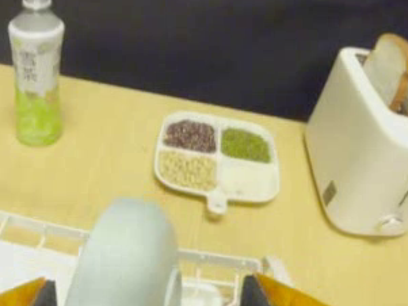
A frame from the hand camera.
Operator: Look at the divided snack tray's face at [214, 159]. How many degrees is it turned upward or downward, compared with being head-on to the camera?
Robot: 46° upward.
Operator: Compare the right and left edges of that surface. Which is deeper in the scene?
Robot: The right edge.
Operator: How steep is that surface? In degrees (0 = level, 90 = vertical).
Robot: 5°.
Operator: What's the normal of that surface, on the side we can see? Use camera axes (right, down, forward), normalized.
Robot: [0.23, -0.71, -0.67]
